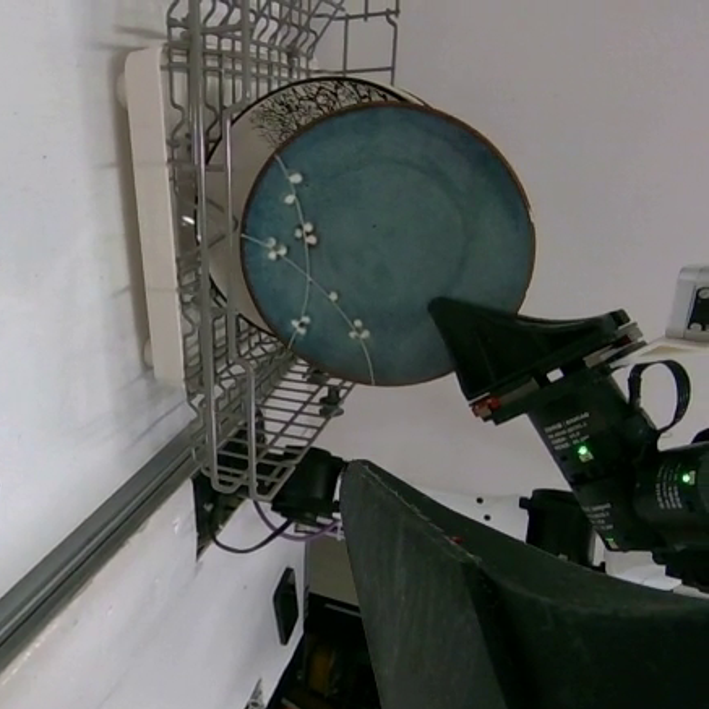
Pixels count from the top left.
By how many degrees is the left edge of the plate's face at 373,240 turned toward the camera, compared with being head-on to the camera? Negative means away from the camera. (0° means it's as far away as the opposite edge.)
-7
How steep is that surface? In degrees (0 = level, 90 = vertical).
84°
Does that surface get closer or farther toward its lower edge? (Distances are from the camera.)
farther
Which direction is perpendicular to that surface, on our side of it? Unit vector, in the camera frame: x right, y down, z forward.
(-0.16, 0.37, -0.92)
